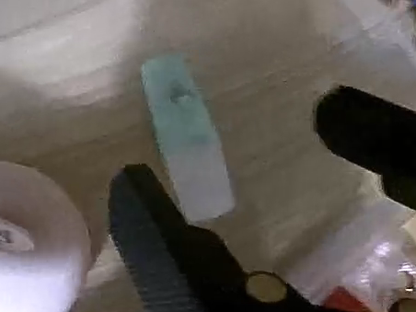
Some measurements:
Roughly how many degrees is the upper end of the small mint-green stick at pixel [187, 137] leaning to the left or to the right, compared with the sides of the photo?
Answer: 19° to the left
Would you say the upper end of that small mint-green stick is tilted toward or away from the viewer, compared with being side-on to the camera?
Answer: Away from the viewer
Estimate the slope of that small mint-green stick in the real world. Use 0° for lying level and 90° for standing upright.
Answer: 2°
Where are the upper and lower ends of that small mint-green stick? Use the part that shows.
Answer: [157, 55] and [213, 219]
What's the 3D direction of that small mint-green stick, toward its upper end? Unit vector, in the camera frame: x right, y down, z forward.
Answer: [-0.34, -0.91, 0.24]
